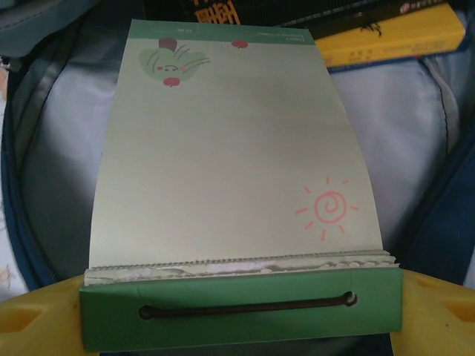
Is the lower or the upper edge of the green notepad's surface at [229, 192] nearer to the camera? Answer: lower
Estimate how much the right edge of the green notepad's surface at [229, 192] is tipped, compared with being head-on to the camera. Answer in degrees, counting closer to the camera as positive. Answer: -2
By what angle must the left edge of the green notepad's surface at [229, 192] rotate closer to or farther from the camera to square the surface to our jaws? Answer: turn it 4 deg farther from the camera
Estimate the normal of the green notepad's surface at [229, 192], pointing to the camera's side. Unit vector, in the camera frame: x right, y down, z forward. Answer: x=0.06, y=-0.49, z=-0.87
